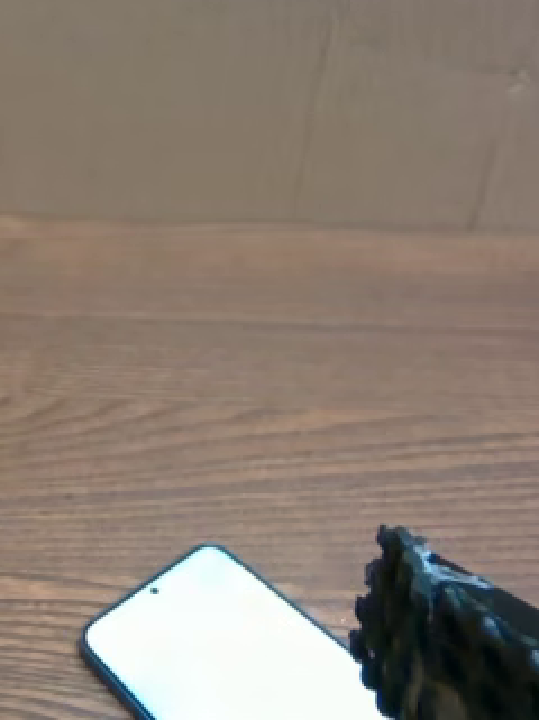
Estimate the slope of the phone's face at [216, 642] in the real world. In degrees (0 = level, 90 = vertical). 1°
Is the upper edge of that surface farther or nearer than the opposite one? farther
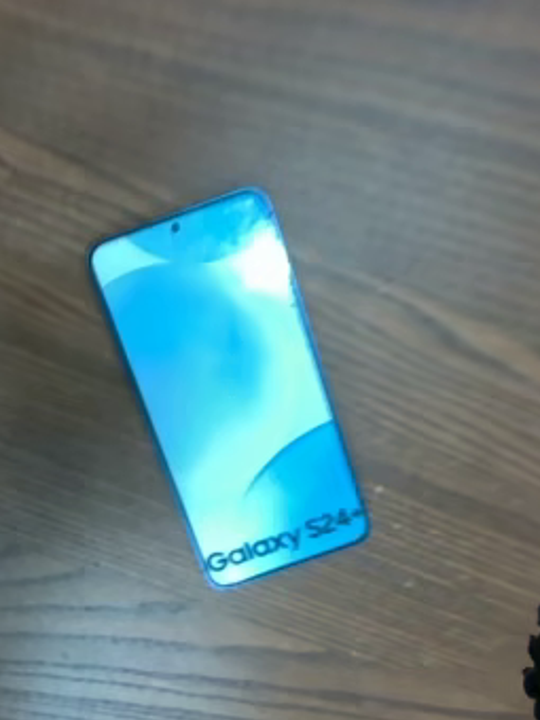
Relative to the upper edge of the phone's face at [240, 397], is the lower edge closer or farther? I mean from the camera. farther
